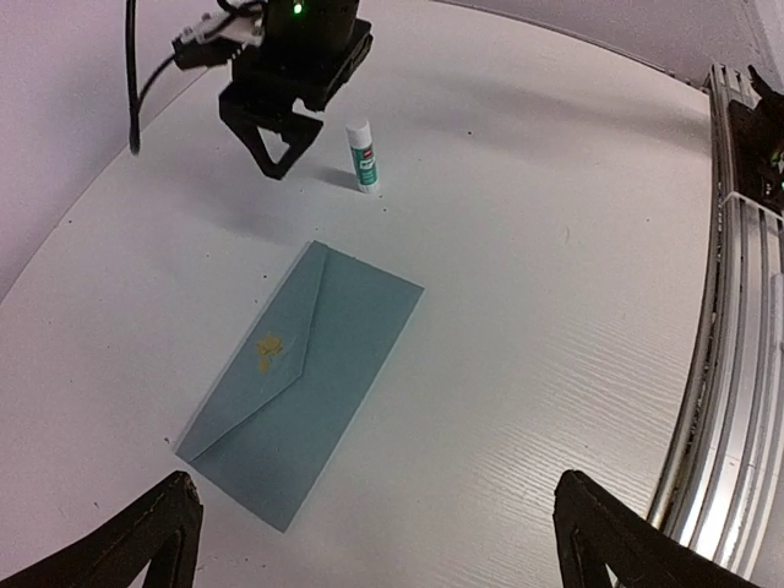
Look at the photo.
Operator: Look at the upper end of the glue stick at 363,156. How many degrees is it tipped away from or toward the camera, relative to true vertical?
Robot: away by 11 degrees
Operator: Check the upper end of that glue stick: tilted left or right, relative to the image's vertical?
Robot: left
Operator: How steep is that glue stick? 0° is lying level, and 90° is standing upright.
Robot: 79 degrees
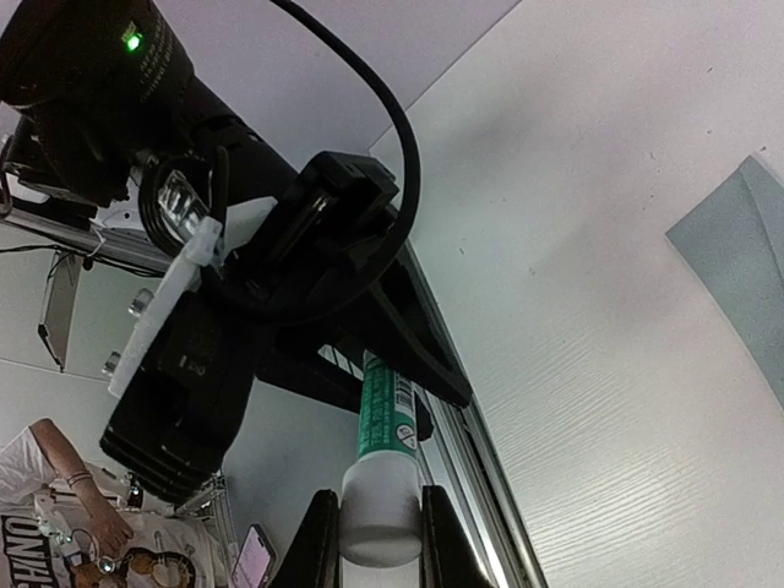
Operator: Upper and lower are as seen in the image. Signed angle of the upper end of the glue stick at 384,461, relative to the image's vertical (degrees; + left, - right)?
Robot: -3
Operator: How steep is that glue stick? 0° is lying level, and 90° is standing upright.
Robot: 37 degrees
